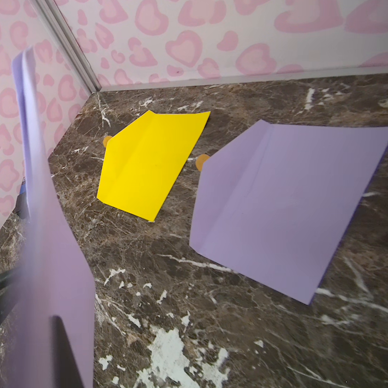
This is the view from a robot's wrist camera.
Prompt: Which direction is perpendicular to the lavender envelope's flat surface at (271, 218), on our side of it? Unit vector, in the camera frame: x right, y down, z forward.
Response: [-0.18, -0.51, -0.84]

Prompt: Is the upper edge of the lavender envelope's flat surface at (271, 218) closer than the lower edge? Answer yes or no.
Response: no

